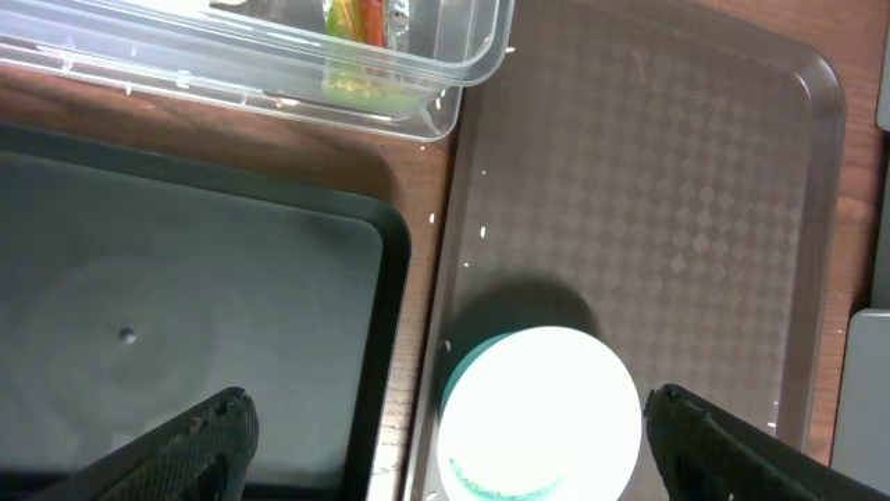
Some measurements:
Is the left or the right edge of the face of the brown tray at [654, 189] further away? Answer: Right
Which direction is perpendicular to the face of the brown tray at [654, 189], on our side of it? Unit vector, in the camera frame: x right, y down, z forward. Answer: (0.24, 0.00, -0.97)
